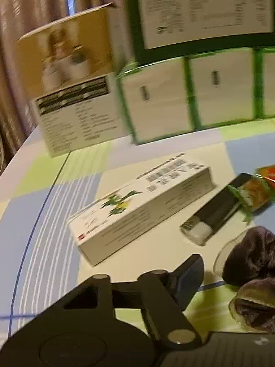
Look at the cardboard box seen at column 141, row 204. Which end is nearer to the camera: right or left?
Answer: Left
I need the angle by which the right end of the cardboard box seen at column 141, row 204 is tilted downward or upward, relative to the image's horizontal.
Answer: 32° up
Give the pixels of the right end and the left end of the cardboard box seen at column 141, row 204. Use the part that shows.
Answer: column 207, row 165 and column 77, row 245
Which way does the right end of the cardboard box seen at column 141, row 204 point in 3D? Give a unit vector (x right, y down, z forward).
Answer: x=0.85, y=-0.47, z=0.22
